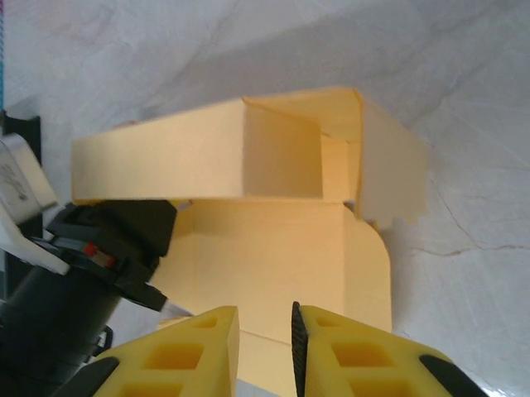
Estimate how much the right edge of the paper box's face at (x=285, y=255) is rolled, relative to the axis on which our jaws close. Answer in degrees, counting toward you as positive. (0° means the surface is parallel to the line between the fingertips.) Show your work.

Normal (right, down, forward): (-0.56, 0.00, -0.83)
Line between the fingertips: (1.00, -0.01, 0.00)
Result: 34

